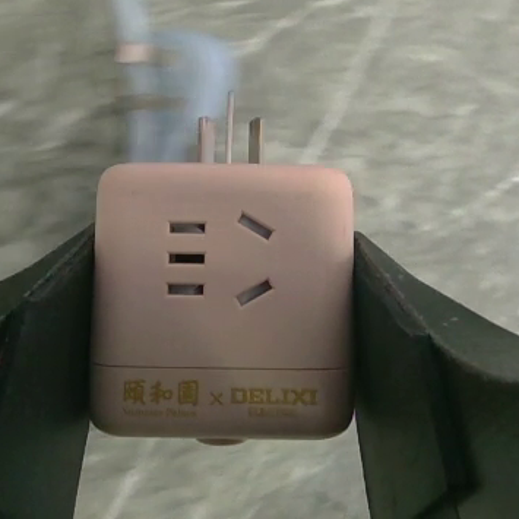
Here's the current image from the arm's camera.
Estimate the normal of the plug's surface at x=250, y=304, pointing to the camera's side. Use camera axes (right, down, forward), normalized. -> (0.04, -0.01, -1.00)
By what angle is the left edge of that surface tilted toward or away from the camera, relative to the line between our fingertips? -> 2 degrees toward.
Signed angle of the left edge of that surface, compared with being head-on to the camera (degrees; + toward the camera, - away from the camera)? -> 1
